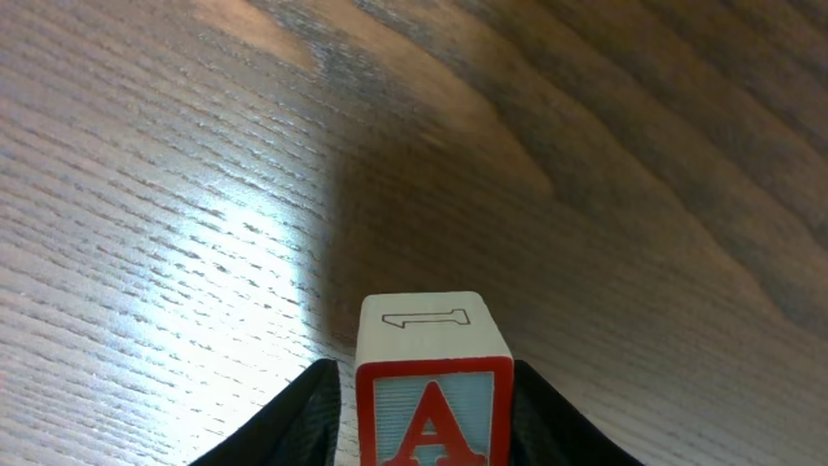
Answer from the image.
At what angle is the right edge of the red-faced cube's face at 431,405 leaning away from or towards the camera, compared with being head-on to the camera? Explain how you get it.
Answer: Normal (right, down, forward): x=0.08, y=0.16, z=-0.98
Result: away by 8 deg
